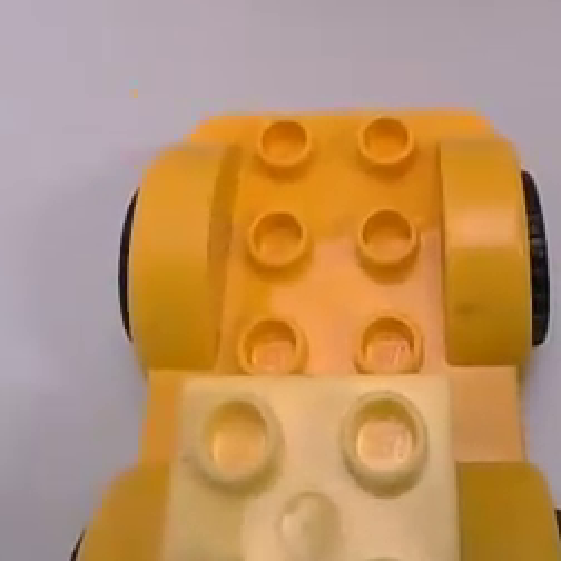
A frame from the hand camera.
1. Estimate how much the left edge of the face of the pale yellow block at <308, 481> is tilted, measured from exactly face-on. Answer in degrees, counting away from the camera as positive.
7
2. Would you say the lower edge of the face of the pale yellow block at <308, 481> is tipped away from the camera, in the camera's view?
no
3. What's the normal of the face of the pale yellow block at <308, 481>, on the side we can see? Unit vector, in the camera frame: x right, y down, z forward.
(-0.15, -0.40, -0.91)
